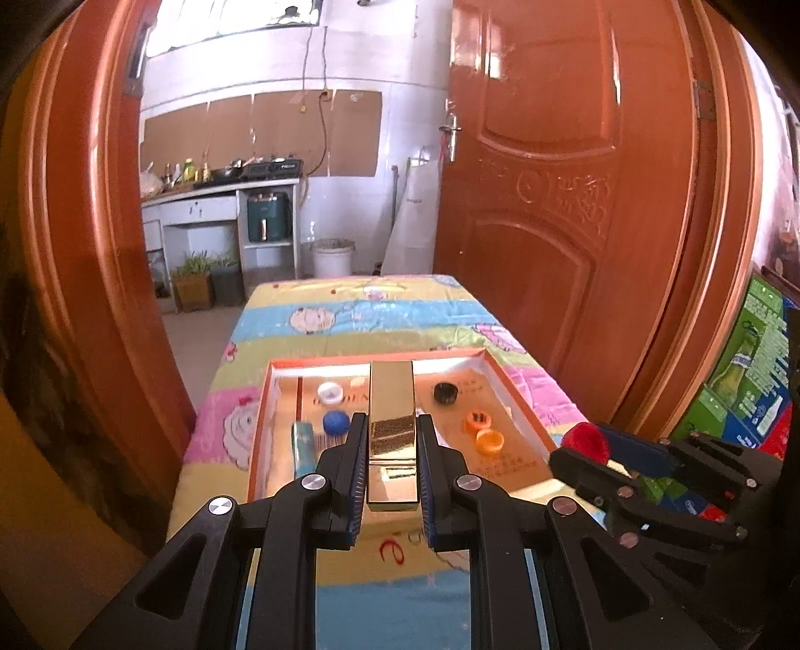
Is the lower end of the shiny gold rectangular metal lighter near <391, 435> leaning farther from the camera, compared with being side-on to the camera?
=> Nope.
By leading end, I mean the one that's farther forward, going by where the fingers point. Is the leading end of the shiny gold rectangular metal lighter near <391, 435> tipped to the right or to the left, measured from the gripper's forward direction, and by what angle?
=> 0°.
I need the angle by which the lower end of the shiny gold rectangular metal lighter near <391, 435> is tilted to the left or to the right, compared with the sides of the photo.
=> 0°.
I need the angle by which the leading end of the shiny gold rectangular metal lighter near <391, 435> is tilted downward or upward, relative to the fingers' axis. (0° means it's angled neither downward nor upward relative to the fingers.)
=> 33° up.
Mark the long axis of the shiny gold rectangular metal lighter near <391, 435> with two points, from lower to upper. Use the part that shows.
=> <391, 510> and <392, 360>
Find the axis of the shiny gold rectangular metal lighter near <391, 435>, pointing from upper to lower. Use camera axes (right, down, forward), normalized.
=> [0.01, 0.71, -0.70]
